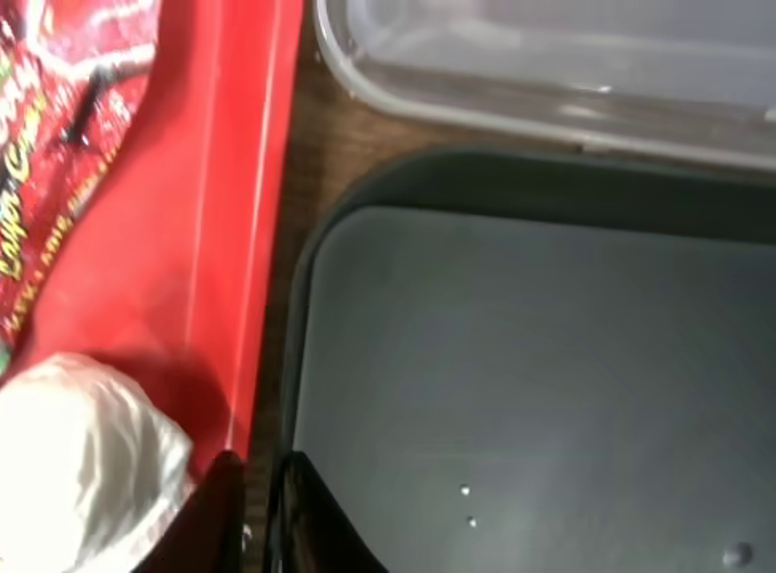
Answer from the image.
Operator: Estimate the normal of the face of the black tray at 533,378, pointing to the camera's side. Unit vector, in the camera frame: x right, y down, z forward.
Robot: (0.30, 0.15, -0.94)
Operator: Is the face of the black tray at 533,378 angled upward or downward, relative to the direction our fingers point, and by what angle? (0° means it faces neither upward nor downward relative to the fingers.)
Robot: 16° up
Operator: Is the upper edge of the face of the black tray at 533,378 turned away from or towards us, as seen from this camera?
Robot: towards
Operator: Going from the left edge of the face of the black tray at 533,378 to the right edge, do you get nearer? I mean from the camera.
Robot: no
